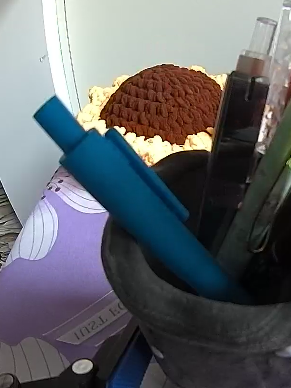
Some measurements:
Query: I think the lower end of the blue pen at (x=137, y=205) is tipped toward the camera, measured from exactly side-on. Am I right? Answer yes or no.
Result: no
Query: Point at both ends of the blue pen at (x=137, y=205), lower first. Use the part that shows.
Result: (x=237, y=305) and (x=46, y=101)
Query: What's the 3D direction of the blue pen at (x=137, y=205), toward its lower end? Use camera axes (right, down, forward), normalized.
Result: x=0.63, y=0.69, z=0.34
